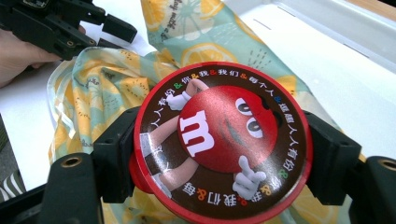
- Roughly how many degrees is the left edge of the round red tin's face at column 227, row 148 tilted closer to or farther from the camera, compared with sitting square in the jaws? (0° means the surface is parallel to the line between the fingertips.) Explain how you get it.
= Normal (right, down, forward): (0.04, -0.44, -0.90)
Line between the fingertips: (1.00, 0.01, 0.01)
Result: Closer by 2 degrees.
